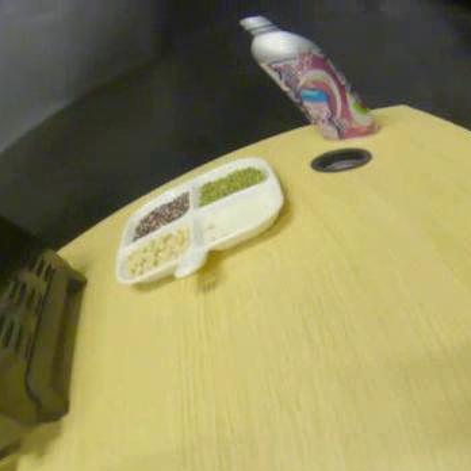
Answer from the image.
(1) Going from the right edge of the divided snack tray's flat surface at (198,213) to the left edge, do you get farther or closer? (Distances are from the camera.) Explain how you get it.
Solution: Normal (right, down, forward): (-0.49, -0.72, -0.50)
Result: farther
